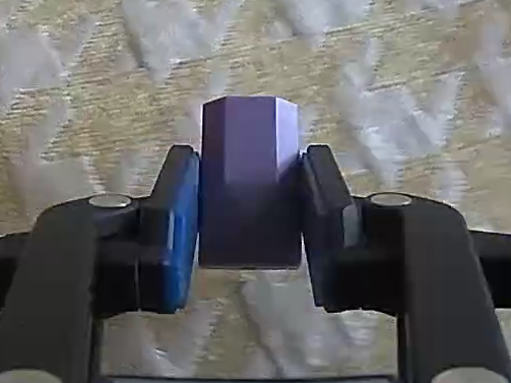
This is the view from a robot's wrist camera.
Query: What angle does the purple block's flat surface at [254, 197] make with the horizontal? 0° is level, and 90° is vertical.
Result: 17 degrees
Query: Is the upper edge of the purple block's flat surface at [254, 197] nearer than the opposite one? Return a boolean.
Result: false
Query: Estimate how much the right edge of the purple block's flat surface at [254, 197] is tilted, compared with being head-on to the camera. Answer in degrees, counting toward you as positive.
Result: 4
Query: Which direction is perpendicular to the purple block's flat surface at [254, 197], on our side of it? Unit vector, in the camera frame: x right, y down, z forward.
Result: (-0.07, -0.16, -0.98)
